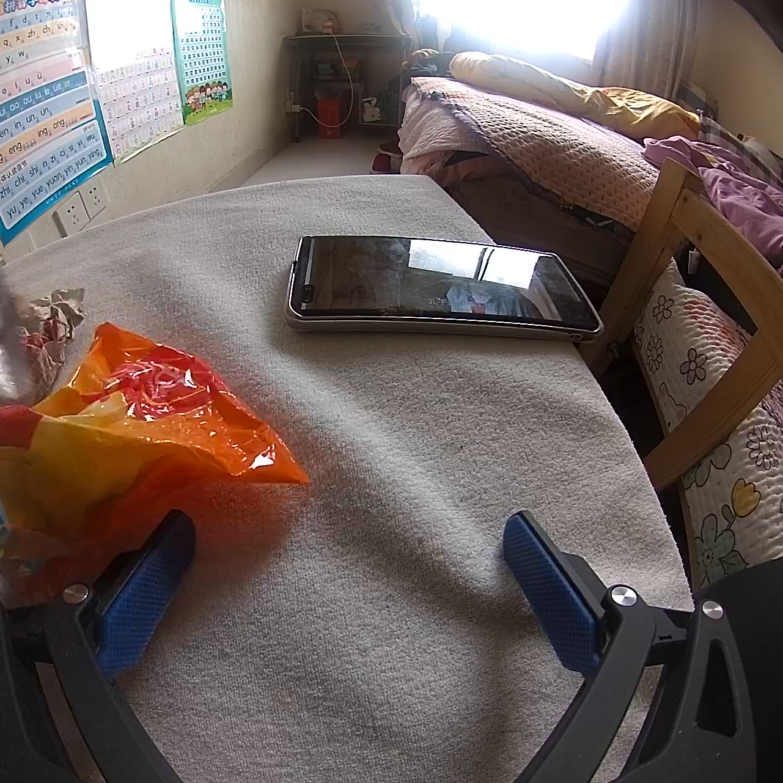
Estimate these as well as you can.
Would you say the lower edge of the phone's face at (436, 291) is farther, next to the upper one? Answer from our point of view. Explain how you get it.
Normal (right, down, forward): (0.09, -0.59, -0.80)
Result: no
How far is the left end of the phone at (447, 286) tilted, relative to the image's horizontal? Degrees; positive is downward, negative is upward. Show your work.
Ends: left (286, 278); right (604, 311)
Result: -6
